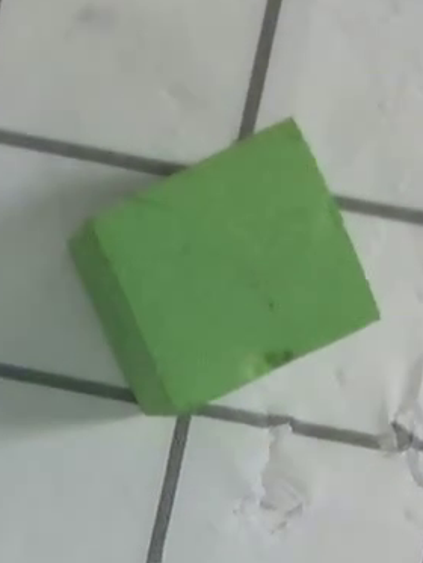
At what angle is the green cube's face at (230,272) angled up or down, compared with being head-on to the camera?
Up by 7 degrees

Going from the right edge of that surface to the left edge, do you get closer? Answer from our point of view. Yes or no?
Yes

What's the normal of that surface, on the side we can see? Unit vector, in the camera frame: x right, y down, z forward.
x=0.20, y=-0.11, z=-0.97

